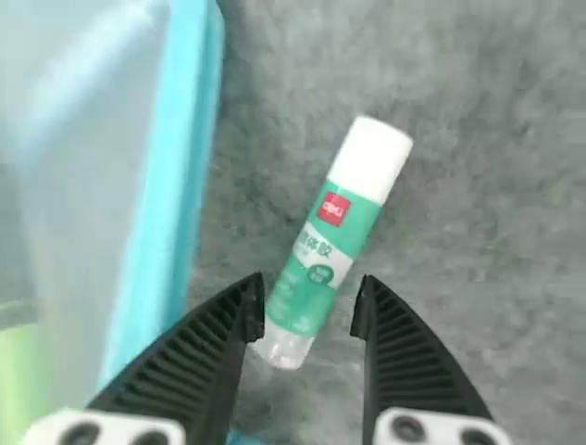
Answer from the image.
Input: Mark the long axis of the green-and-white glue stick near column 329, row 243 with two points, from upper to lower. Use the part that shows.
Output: column 387, row 124 and column 271, row 364
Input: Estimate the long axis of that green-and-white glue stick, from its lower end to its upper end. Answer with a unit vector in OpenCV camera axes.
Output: x=0.42, y=-0.90, z=-0.11
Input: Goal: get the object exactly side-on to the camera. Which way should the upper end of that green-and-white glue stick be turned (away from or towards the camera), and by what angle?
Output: turn it 7° away from the camera
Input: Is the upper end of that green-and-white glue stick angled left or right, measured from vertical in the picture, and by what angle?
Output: 26° right
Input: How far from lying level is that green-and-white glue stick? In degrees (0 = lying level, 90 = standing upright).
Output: 0°
